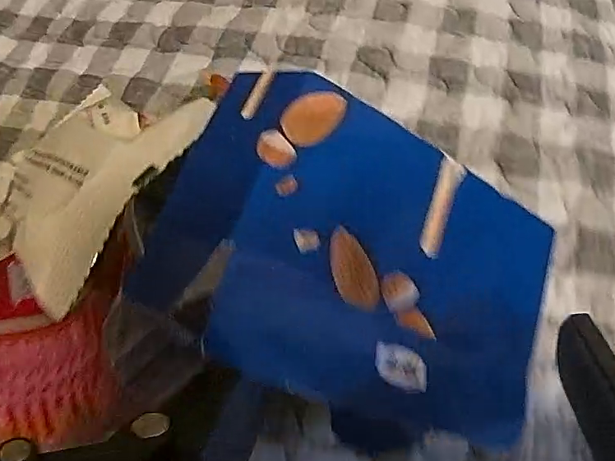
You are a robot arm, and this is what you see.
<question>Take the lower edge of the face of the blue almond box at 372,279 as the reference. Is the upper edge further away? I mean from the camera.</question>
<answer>Yes</answer>
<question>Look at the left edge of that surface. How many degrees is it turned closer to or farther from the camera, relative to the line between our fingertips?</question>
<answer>34 deg closer</answer>
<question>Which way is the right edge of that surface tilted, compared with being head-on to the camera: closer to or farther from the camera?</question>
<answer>Farther</answer>
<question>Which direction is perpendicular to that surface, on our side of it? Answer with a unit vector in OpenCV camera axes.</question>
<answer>[0.37, -0.24, -0.90]</answer>
